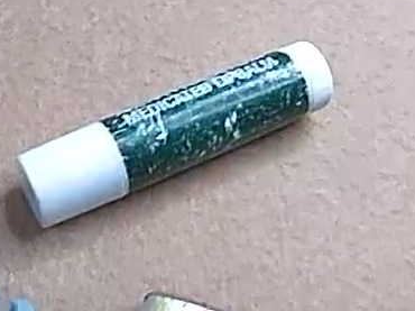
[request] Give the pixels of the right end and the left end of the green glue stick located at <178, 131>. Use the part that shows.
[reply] <328, 65> and <26, 196>
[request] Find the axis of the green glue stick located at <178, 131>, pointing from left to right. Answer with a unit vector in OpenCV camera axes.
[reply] x=0.85, y=-0.38, z=0.37
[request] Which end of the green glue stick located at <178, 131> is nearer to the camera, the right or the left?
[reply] left
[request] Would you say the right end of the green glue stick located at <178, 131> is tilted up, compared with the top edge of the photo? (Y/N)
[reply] Y
